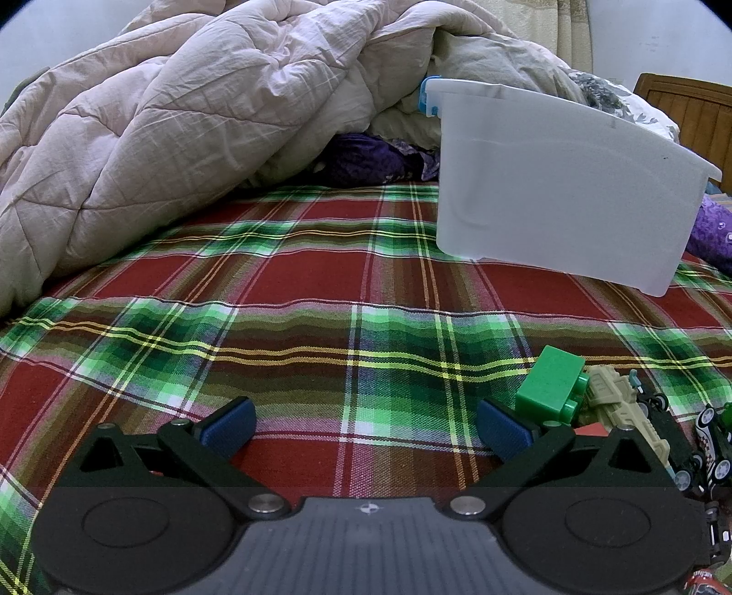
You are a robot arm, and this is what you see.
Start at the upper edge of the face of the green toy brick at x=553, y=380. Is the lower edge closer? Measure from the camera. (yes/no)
Yes

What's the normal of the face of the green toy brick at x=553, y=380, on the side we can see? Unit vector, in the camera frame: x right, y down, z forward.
[-0.24, -0.80, -0.55]

